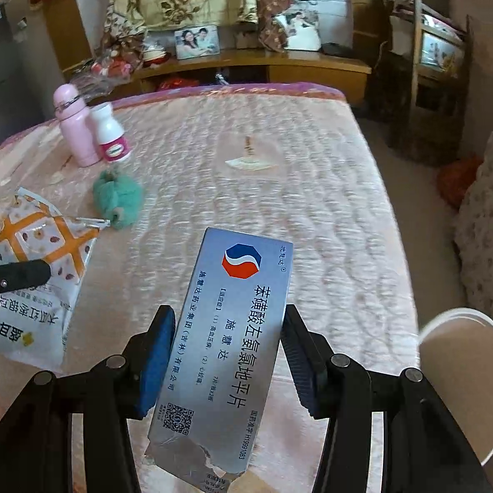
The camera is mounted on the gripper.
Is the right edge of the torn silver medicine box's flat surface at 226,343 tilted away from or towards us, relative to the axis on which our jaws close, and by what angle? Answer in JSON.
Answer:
{"direction": "towards", "degrees": 5}
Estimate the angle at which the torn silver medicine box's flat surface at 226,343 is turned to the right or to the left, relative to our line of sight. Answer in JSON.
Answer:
{"direction": "left", "degrees": 4}
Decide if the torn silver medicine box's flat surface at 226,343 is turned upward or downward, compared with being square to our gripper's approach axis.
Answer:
up
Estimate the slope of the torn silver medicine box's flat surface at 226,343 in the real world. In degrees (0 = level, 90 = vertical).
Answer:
10 degrees
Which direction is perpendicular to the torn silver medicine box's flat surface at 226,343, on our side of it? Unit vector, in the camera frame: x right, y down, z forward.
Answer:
(0.00, -0.47, -0.88)
